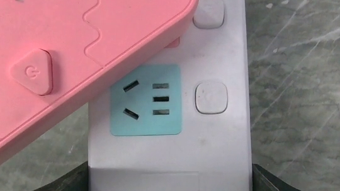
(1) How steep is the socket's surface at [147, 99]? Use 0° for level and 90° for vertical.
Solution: 22°
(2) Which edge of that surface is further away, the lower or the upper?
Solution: Upper
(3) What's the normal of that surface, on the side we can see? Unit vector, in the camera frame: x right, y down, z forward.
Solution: [-0.02, -0.22, -0.98]
